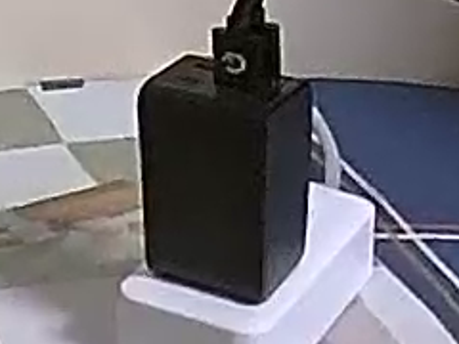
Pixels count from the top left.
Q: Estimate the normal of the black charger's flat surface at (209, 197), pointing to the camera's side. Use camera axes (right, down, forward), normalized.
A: x=-0.34, y=0.40, z=-0.85
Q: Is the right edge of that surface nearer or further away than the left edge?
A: Nearer.
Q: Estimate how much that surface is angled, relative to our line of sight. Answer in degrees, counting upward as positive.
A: -27
